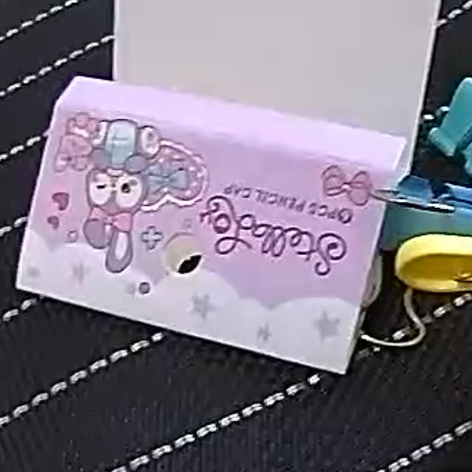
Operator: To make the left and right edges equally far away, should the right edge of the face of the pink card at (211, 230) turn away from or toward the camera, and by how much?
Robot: turn it 18° away from the camera
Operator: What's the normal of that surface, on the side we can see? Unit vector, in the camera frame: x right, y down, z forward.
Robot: [-0.29, -0.04, -0.96]
